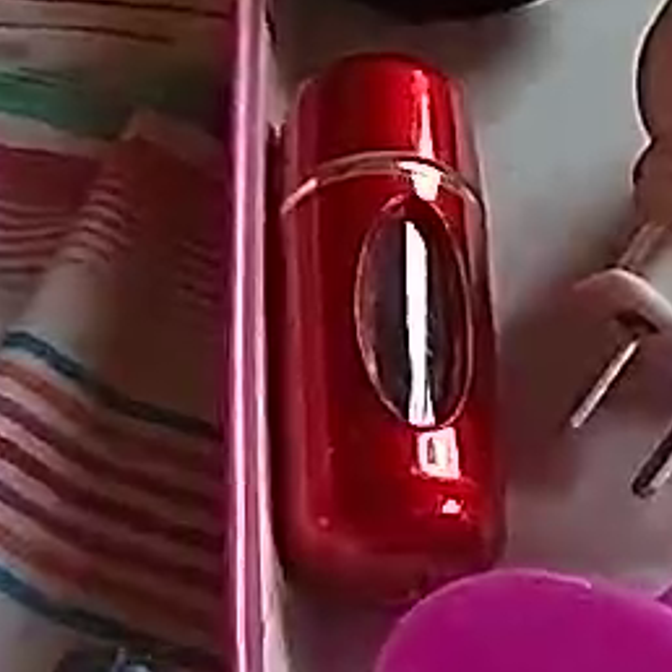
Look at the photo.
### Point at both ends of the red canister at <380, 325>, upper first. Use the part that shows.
<371, 53> and <392, 598>

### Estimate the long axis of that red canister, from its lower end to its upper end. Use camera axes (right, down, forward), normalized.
x=-0.02, y=-0.85, z=0.53

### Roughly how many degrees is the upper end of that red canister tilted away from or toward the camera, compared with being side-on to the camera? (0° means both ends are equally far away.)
33 deg away

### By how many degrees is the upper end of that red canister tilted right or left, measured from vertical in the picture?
2 deg left

